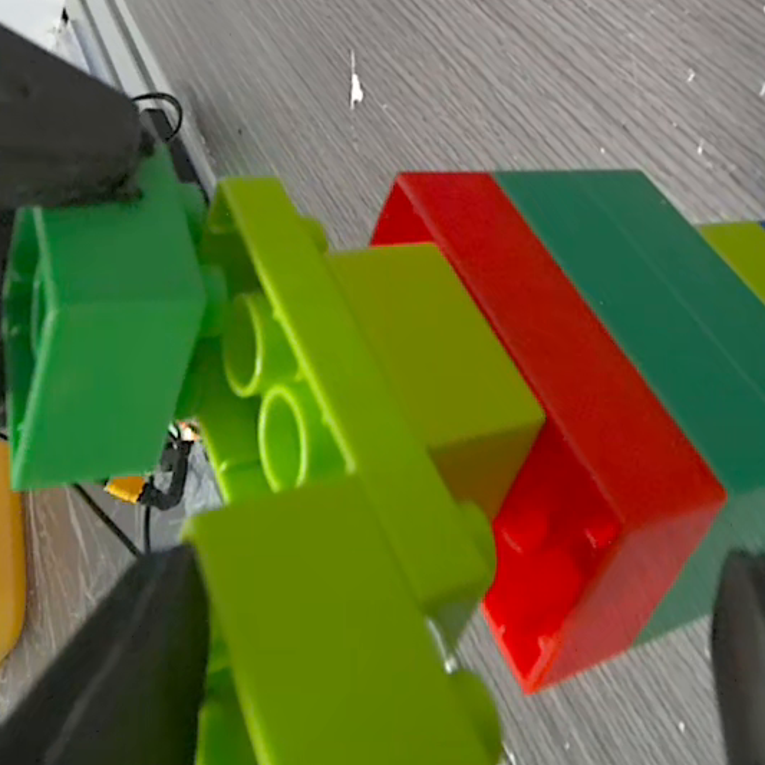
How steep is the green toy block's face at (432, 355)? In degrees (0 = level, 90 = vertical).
86°

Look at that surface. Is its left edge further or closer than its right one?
Closer

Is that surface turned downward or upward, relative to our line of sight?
Up

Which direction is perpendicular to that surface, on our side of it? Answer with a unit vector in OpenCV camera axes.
x=0.28, y=-0.64, z=-0.71

